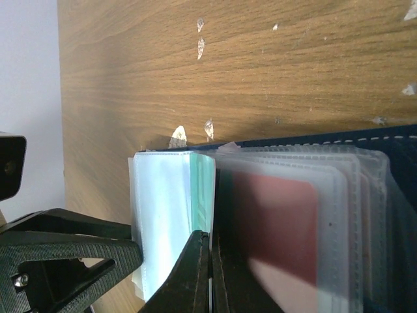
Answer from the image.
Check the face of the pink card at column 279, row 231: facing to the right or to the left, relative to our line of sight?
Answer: to the left
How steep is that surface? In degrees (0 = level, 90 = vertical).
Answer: 2 deg
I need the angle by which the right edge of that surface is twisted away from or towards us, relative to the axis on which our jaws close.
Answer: towards us by 54 deg
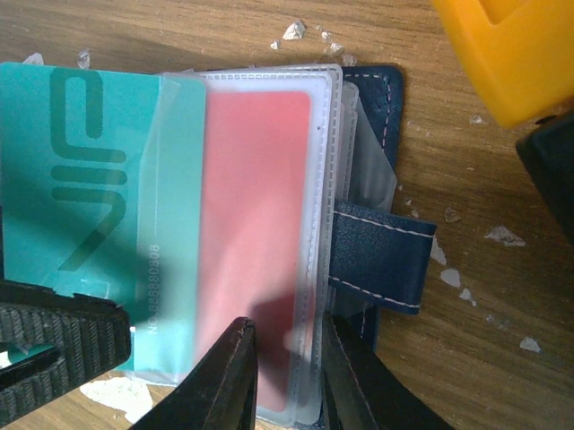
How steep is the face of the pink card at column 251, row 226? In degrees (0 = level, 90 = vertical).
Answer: 4 deg
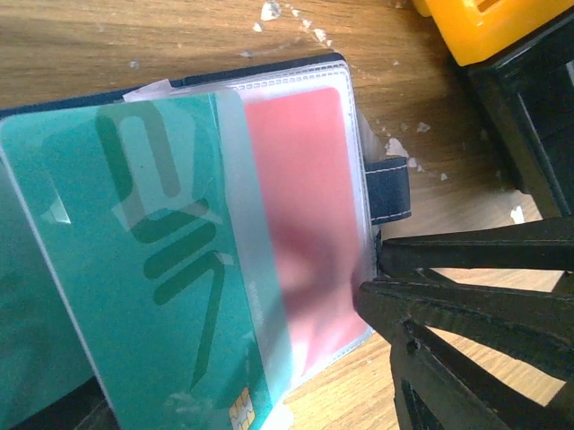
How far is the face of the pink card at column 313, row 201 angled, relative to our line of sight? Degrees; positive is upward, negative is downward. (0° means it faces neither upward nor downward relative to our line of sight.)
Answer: -8
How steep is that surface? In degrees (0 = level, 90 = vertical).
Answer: 5 deg
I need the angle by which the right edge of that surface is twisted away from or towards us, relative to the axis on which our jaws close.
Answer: away from us by 37 deg
